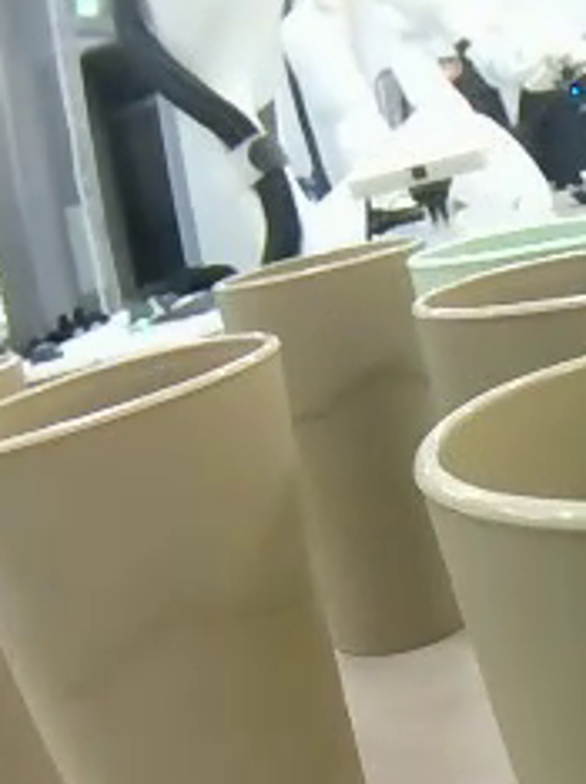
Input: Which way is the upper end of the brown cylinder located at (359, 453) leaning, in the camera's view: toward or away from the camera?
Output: Toward.
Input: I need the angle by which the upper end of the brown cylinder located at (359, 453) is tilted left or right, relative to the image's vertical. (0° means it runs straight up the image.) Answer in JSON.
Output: {"direction": "left", "degrees": 8}
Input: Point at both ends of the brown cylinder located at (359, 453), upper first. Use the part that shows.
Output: (333, 250) and (392, 654)
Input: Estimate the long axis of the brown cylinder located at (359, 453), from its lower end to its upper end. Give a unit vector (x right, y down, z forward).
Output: x=-0.16, y=-0.95, z=-0.27
